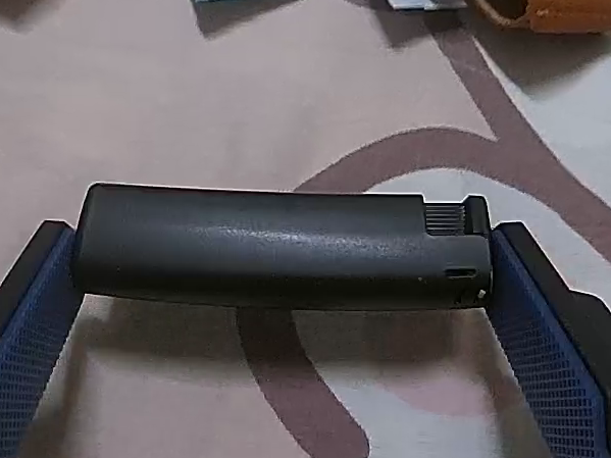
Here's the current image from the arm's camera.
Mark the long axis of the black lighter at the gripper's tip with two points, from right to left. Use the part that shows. column 493, row 253 and column 73, row 238
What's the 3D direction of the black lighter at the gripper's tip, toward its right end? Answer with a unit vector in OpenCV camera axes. x=1.00, y=0.03, z=-0.03
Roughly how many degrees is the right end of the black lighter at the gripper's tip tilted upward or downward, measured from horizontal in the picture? Down by 2 degrees
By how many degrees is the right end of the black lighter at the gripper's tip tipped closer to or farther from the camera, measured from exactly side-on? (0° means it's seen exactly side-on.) Closer by 4 degrees
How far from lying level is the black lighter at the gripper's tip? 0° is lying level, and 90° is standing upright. 0 degrees
